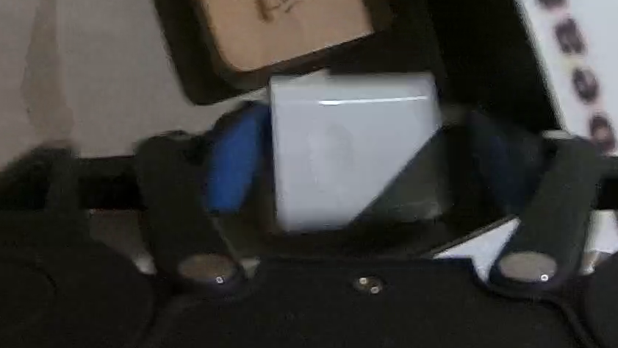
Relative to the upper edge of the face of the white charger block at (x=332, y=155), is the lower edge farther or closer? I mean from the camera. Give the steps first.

Normal (right, down, forward): [-0.11, 0.37, -0.92]
Result: Farther

